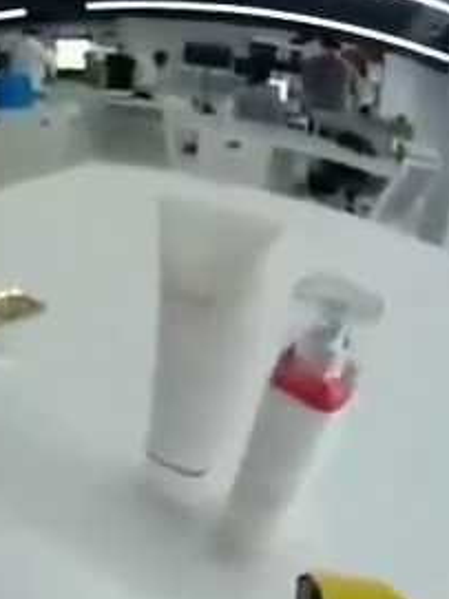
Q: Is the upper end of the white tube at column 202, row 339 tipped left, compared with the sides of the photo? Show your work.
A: Ends: upper column 222, row 206; lower column 175, row 472
Result: nope
